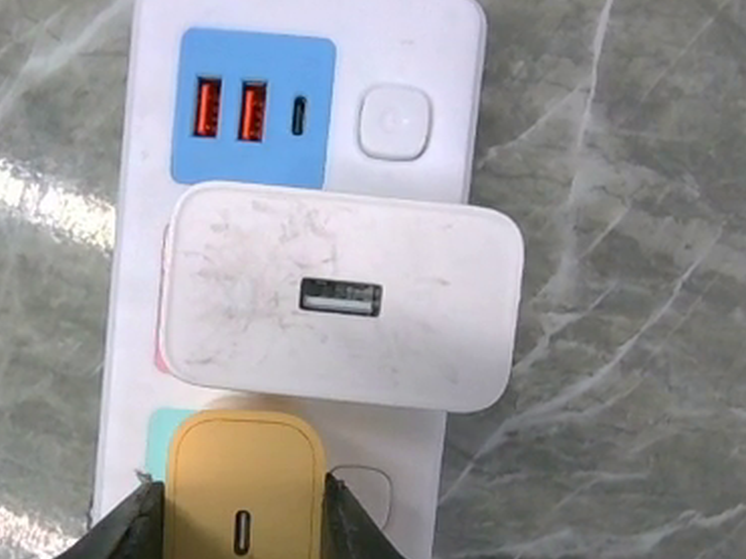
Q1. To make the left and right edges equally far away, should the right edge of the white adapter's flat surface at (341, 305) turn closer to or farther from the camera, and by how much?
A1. turn it 4° closer to the camera

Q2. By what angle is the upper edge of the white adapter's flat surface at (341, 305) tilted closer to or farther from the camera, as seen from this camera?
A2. 3° farther

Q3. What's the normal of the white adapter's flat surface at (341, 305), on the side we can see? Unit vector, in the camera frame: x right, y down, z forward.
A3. x=0.11, y=-0.08, z=-0.99

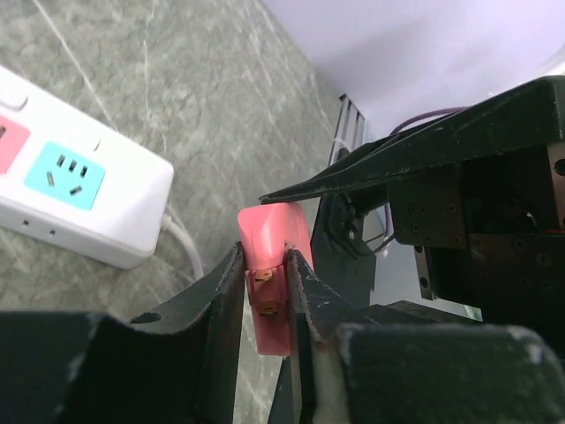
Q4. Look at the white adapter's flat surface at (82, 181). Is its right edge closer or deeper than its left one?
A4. deeper

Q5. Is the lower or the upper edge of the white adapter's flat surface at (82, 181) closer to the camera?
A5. lower

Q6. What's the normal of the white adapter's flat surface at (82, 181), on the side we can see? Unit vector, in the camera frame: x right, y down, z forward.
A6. x=0.72, y=-0.40, z=-0.57

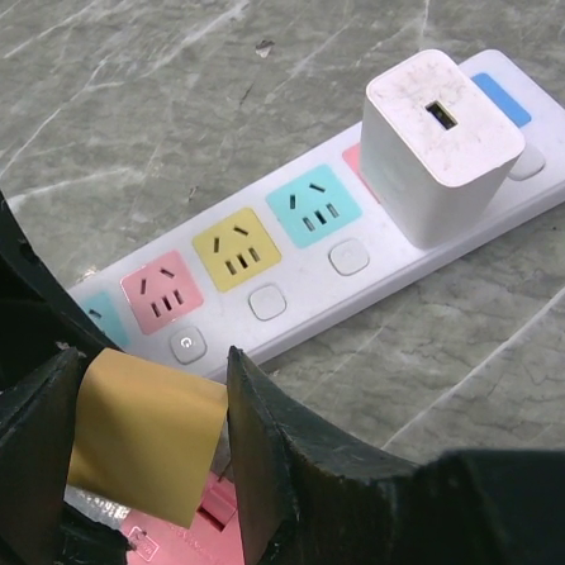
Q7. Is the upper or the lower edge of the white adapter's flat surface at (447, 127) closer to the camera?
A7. lower

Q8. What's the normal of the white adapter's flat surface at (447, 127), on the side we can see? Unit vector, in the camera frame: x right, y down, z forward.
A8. x=-0.08, y=-0.32, z=-0.94

